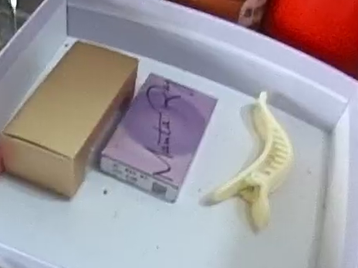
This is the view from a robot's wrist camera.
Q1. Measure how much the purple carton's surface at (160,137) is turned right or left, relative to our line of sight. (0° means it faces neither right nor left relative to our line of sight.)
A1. right by 16°

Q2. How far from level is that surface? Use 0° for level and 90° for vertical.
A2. 2°

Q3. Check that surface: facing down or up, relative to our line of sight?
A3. up

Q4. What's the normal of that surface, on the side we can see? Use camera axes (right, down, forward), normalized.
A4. x=0.23, y=-0.66, z=-0.71

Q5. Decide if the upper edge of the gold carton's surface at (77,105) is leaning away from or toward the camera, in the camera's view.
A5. away from the camera

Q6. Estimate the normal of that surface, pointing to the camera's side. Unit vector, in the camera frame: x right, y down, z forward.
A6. x=0.21, y=-0.68, z=-0.70

